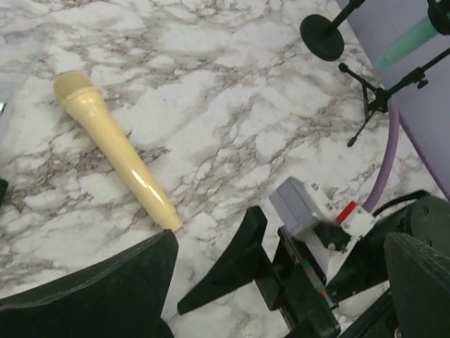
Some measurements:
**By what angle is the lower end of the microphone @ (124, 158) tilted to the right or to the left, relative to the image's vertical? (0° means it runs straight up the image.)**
36° right.

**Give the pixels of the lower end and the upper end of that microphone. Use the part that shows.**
(176, 230) and (63, 74)

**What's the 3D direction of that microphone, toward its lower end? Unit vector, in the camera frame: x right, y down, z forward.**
x=0.56, y=0.83, z=-0.03

